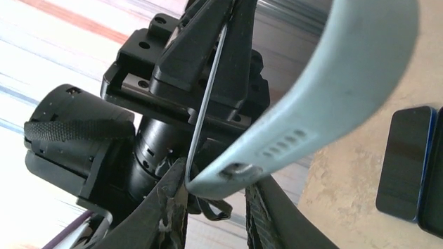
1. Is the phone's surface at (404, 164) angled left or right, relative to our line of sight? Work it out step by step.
Normal (right, down, forward): (-0.93, -0.35, -0.10)
Result: Left
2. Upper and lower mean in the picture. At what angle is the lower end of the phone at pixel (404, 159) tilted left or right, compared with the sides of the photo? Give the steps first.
Ends: lower (394, 216); upper (414, 104)
Result: 10 deg left
